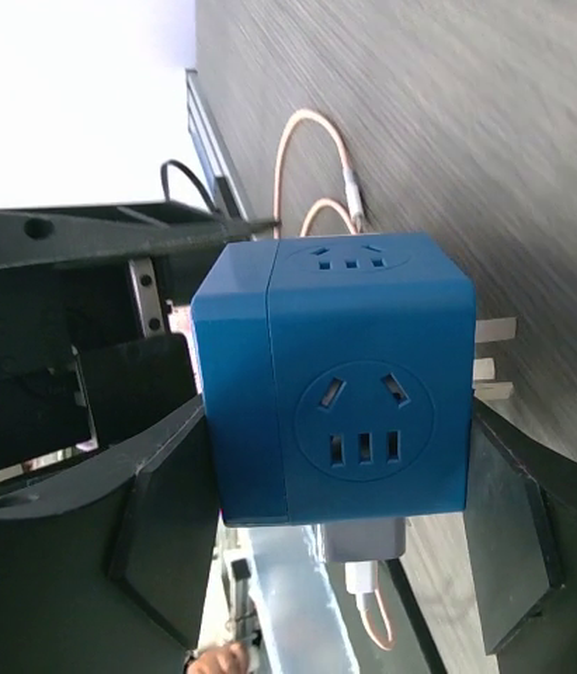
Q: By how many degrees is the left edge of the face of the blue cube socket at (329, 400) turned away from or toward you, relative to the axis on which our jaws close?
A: toward by 3 degrees
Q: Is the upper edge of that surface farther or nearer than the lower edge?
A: nearer
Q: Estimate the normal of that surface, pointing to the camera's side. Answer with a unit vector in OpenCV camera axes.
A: [-0.06, 0.31, -0.95]
